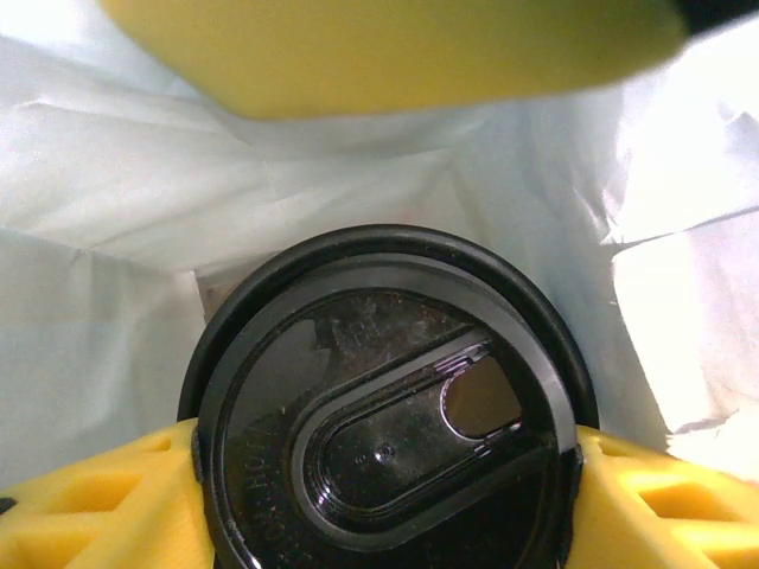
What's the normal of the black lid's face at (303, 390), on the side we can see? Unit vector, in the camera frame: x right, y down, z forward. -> (0.00, -0.13, -0.99)
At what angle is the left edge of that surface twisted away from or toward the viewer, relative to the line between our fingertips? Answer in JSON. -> {"direction": "toward", "degrees": 1}
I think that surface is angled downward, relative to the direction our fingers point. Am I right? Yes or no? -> No.
